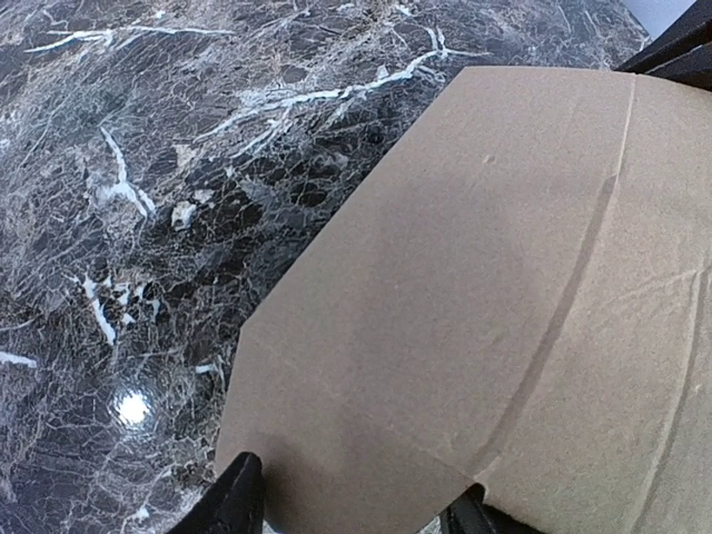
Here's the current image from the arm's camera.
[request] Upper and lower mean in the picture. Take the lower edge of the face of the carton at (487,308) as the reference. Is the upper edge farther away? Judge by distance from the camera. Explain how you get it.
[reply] Normal (right, down, forward): [-0.35, -0.58, -0.73]
Result: yes
